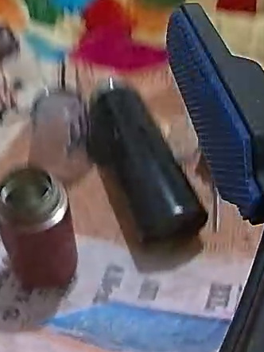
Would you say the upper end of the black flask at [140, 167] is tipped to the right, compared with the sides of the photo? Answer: Nope.
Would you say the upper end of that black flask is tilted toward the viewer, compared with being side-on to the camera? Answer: Nope.
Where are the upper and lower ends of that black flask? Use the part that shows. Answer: [99, 85] and [181, 248]
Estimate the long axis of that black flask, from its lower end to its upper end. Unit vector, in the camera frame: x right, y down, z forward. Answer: x=-0.34, y=-0.72, z=0.60
